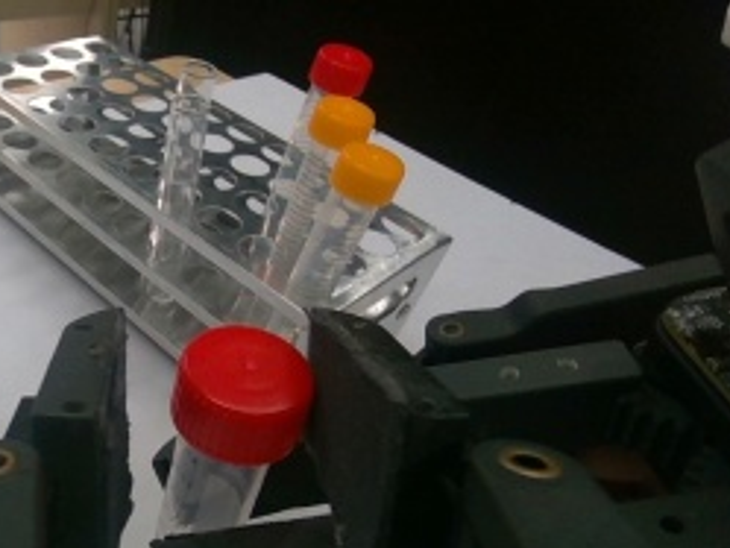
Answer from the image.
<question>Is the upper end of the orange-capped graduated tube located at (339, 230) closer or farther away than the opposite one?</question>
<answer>Closer</answer>
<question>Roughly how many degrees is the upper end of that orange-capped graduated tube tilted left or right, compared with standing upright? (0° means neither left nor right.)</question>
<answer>4° right</answer>
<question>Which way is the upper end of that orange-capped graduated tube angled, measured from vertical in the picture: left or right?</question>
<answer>Right</answer>
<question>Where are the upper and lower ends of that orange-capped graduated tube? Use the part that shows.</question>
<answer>(381, 148) and (299, 306)</answer>
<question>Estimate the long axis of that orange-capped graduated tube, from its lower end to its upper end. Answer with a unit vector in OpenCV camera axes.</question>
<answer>[0.38, -0.66, -0.65]</answer>
